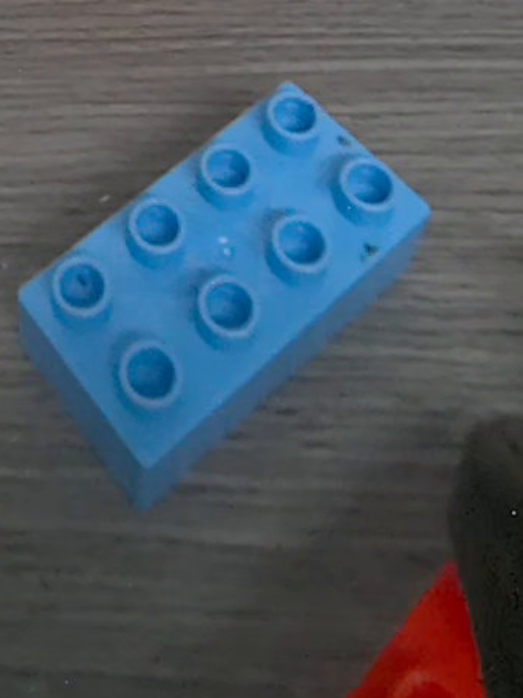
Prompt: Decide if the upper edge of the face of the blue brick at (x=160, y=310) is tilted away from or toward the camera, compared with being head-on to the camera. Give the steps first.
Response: Normal (right, down, forward): x=0.20, y=-0.37, z=-0.91
Result: away

